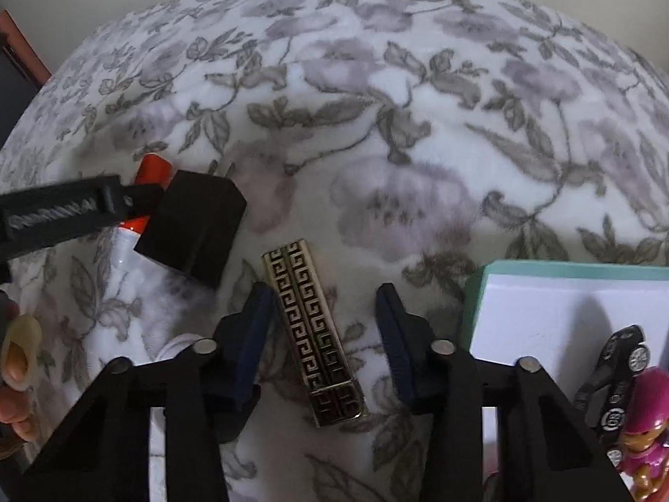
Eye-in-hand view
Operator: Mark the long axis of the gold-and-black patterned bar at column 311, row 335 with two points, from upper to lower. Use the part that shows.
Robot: column 285, row 244 and column 341, row 424
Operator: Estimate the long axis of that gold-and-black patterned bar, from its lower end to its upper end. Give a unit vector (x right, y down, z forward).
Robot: [-0.31, -0.88, 0.35]
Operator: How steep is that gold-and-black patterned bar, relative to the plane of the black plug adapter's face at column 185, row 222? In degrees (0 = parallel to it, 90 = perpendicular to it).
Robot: 1°
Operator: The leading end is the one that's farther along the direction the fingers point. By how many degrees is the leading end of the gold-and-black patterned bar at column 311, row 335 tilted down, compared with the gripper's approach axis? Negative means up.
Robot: -45
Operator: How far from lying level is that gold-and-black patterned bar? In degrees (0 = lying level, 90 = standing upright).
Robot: 1°
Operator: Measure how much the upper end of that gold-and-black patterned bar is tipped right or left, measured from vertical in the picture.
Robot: 17° left
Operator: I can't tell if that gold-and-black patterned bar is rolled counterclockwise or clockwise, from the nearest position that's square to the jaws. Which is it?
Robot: Counterclockwise
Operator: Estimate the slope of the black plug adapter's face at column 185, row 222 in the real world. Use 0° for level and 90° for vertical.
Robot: 5°
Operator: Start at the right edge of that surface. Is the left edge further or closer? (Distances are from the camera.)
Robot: Further
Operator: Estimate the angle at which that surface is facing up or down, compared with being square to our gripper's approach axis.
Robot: 43° up
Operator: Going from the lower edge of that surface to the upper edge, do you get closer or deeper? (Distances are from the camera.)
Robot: Deeper
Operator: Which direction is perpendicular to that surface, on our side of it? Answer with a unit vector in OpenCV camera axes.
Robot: [-0.08, -0.35, -0.93]
